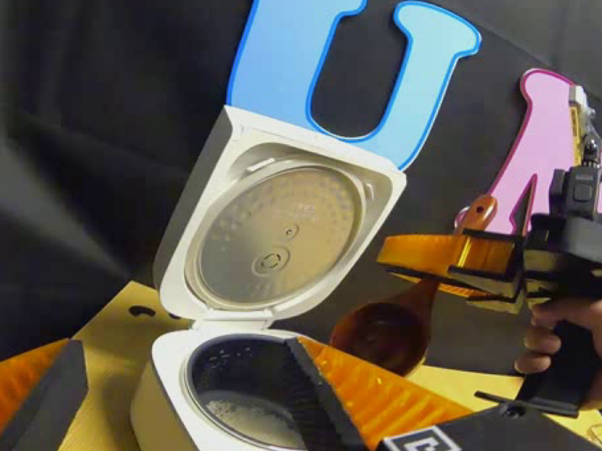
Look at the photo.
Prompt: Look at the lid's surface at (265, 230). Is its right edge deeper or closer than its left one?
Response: deeper

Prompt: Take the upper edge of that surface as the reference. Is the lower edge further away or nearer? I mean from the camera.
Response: further away

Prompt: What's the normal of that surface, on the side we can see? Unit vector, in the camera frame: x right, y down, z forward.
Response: [0.52, 0.57, -0.64]

